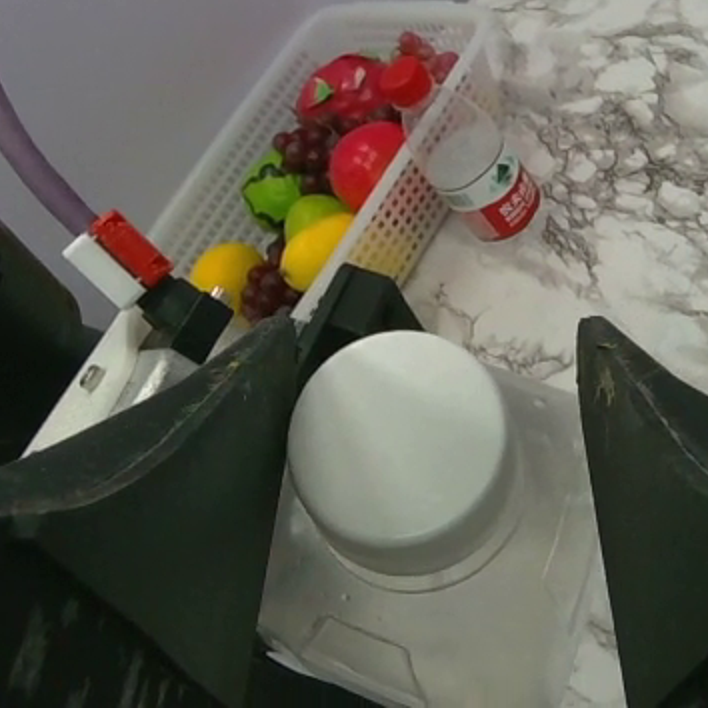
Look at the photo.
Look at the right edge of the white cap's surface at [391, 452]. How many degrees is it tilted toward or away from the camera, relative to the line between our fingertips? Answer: 7° toward.
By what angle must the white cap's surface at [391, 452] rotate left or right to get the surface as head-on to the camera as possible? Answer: Turn it 13° right.
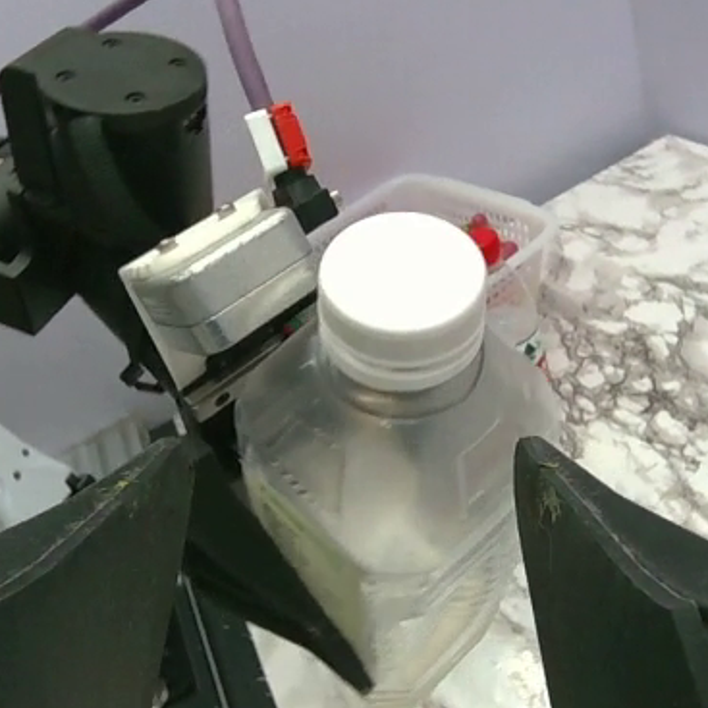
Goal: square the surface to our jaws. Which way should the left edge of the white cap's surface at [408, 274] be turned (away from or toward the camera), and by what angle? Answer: Turn it 2° toward the camera.
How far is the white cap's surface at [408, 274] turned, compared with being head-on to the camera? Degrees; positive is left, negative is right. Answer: 1
